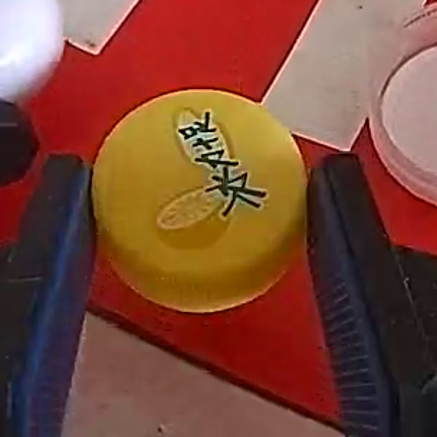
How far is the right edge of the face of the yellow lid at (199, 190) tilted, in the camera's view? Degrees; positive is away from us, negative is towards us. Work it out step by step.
Normal (right, down, forward): (-0.08, -0.31, -0.95)
Result: -6

